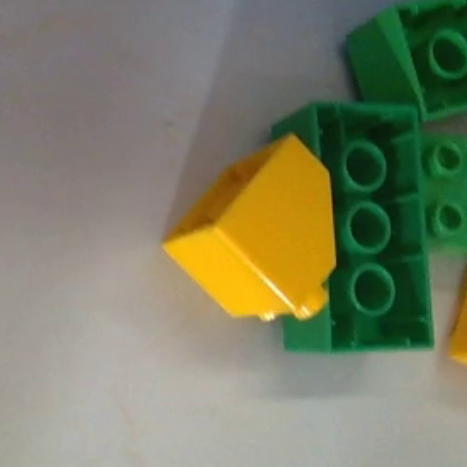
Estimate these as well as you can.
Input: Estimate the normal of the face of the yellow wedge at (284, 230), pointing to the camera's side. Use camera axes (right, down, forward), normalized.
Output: (0.47, -0.15, -0.87)
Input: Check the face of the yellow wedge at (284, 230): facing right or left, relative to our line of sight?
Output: right
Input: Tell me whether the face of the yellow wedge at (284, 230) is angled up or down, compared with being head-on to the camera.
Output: up
